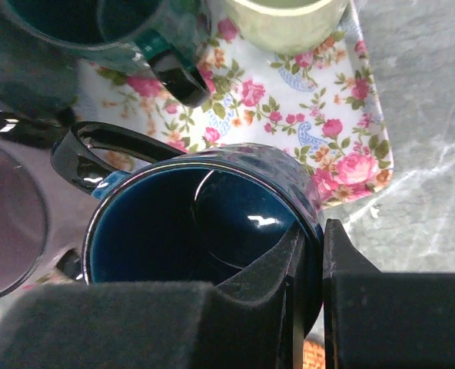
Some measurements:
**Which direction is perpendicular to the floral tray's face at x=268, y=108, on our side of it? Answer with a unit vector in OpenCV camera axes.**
[-0.19, 0.11, -0.98]

